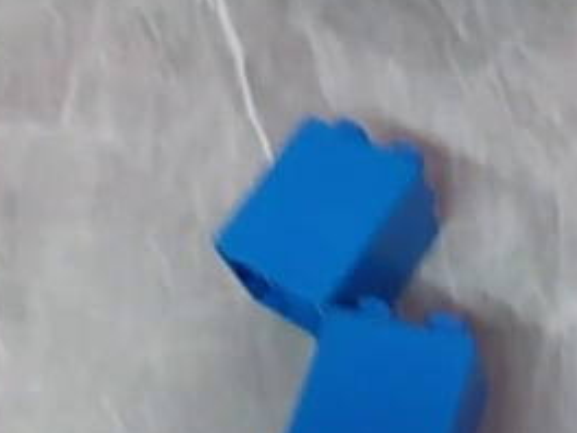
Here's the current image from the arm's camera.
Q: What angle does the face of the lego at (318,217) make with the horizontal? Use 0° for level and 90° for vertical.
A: 1°
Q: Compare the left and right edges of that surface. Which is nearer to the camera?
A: the right edge
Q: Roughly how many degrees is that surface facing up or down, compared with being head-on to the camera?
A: 28° up
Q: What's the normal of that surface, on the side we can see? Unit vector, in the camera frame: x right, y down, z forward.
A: (-0.29, -0.46, -0.84)
